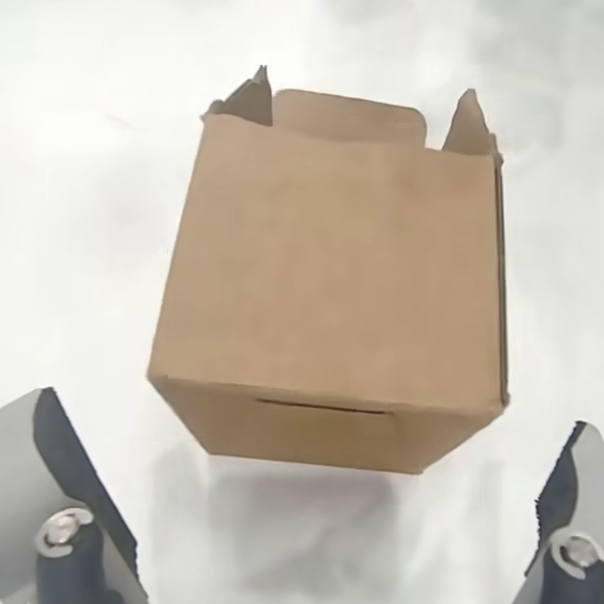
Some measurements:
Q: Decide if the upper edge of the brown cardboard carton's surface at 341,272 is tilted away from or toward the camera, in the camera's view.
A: away
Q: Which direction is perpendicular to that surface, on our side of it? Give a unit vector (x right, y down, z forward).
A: x=0.02, y=-0.53, z=-0.85
